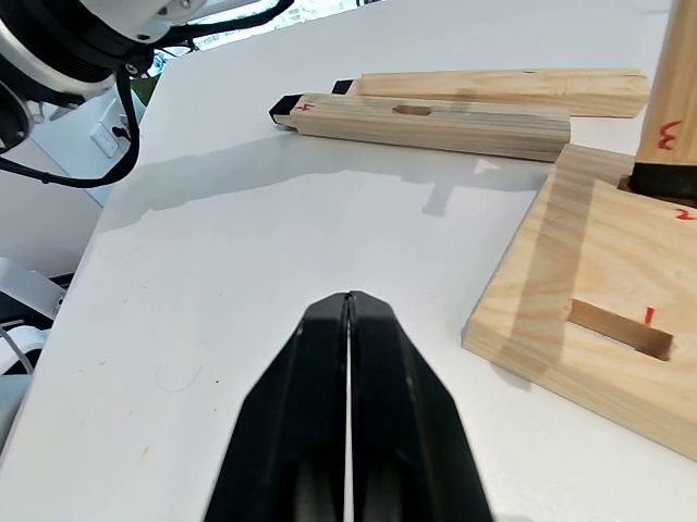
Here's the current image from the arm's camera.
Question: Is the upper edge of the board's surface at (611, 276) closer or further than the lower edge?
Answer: further

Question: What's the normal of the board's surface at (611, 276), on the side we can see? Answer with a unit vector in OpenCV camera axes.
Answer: (-0.24, -0.59, -0.77)

